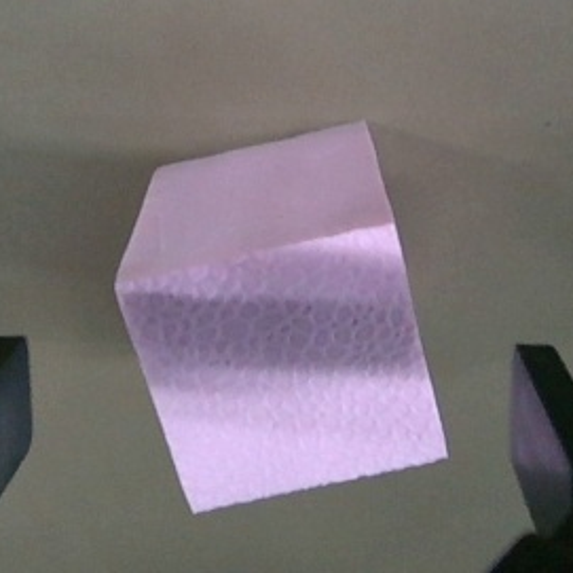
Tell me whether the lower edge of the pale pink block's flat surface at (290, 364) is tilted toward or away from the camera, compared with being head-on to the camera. away
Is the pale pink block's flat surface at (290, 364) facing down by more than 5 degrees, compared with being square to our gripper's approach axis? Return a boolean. true
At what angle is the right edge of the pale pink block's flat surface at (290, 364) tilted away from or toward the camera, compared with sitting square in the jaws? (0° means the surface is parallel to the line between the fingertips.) 1 degree away
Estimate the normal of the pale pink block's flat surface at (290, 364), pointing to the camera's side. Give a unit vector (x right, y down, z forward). x=-0.01, y=0.55, z=-0.84
